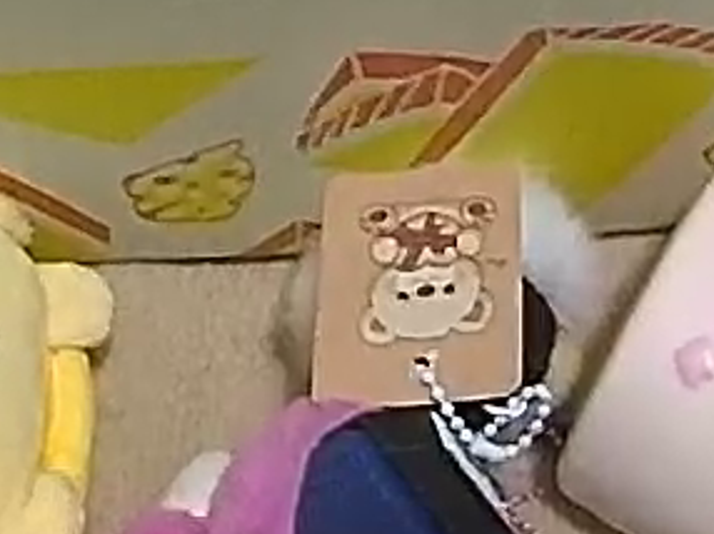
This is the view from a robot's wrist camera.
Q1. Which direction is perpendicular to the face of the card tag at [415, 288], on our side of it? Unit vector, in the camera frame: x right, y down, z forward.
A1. x=-0.13, y=-0.54, z=-0.83

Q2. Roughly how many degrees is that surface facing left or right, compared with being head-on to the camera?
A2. 6 degrees left

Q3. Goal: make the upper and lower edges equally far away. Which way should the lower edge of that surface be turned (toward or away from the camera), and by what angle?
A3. turn it 32 degrees away from the camera

